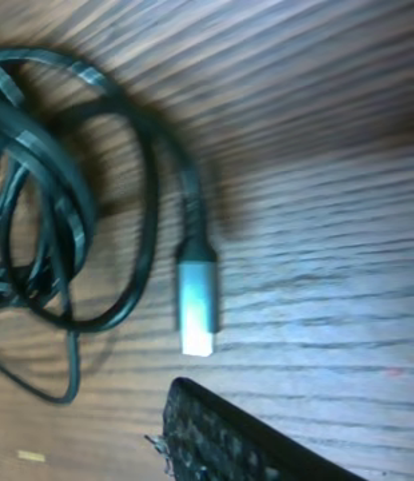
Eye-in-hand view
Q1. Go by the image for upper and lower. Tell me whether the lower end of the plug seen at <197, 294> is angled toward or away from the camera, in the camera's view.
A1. Away from the camera

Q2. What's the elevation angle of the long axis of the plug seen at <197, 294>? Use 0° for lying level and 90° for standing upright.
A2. 9 deg

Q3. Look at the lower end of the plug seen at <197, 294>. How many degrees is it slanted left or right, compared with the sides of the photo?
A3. 2 deg right

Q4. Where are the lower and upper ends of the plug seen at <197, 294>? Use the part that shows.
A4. <198, 355> and <195, 235>

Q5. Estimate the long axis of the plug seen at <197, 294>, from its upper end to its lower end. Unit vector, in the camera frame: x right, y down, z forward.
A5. x=0.02, y=0.94, z=0.35

